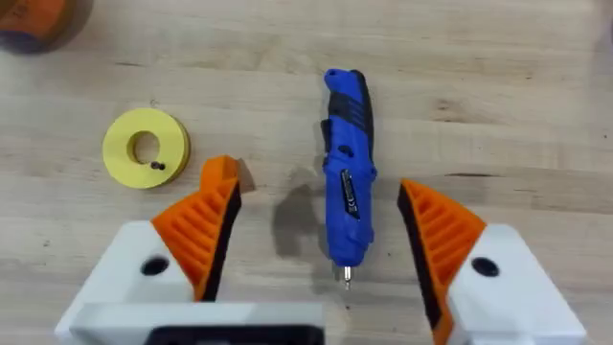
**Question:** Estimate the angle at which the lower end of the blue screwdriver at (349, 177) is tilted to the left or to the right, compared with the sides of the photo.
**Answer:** 0°

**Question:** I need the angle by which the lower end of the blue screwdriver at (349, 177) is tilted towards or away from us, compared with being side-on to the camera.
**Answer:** towards by 8°

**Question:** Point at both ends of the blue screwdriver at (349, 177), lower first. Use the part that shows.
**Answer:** (348, 288) and (350, 68)

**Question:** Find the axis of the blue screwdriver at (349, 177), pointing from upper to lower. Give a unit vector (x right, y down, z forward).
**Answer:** (-0.03, 0.99, -0.13)

